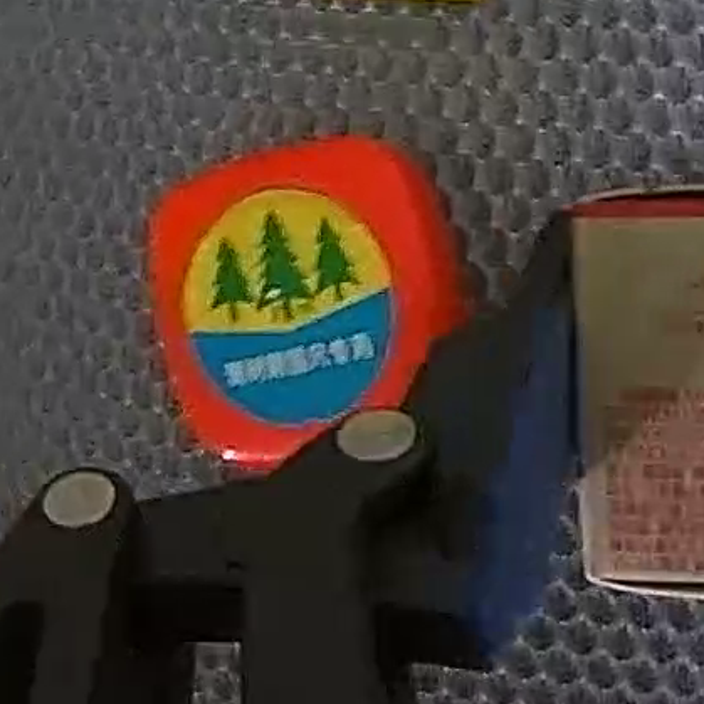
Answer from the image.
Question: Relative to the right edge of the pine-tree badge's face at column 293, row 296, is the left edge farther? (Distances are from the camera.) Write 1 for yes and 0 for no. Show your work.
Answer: Normal (right, down, forward): (-0.39, -0.05, -0.92)
Result: 1

